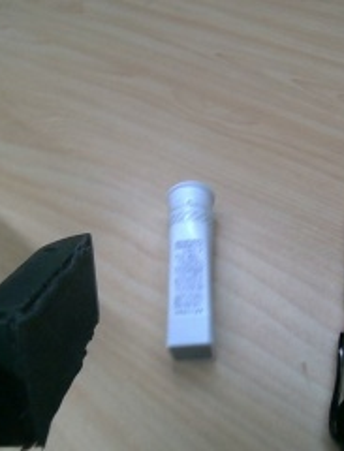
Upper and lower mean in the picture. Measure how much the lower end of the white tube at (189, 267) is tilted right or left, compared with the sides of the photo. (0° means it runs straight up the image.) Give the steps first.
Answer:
Ends: lower (188, 357); upper (191, 181)
Result: left by 1°
